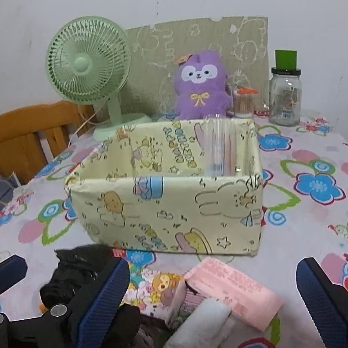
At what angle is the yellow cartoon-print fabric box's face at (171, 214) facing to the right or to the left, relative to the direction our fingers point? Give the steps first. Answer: Normal (right, down, forward): (-0.19, 0.53, -0.82)
Fingers: (0.15, -0.17, 0.97)
Result: 4 degrees to the left
